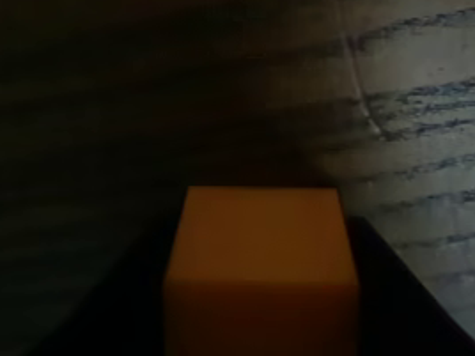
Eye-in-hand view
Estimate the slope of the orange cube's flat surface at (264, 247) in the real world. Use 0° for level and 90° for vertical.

85°

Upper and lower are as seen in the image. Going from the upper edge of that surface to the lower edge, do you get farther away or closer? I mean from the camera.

Closer

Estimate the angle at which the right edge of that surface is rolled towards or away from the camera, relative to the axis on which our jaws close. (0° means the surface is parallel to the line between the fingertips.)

2° away

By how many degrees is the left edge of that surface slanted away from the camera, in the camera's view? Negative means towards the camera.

-3

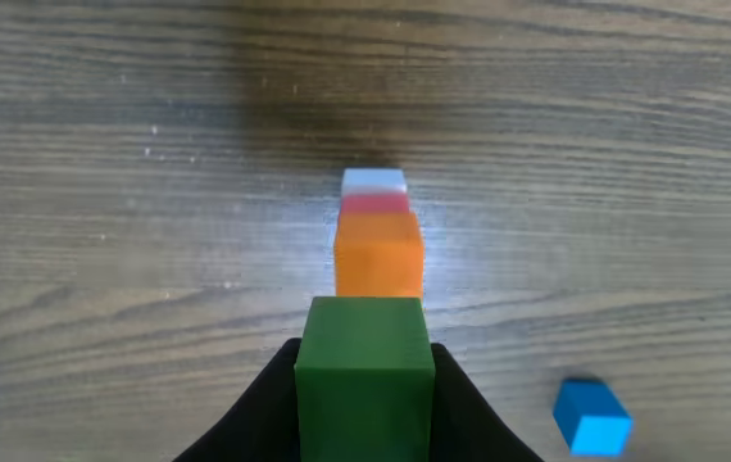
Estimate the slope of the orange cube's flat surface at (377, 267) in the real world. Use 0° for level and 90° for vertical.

4°

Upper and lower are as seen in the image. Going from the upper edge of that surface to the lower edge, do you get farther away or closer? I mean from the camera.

Farther away

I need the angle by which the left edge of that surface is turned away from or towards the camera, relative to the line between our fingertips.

2° away

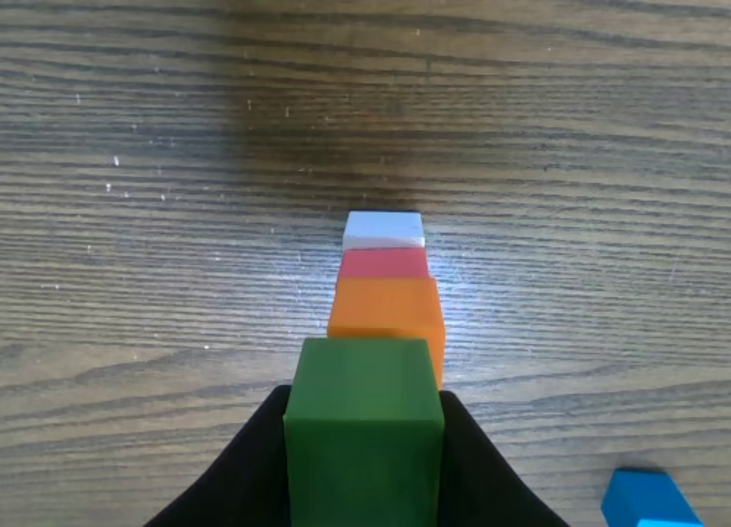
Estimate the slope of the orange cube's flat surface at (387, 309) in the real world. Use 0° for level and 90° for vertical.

85°

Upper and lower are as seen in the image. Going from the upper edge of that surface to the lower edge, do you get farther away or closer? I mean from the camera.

Closer

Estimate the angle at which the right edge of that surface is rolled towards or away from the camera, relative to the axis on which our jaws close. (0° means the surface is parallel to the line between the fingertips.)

2° towards

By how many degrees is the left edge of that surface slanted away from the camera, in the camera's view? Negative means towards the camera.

0

